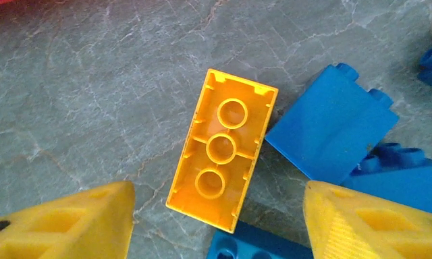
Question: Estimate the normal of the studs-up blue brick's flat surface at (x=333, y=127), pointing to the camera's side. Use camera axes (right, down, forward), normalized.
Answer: [-0.18, 0.07, -0.98]

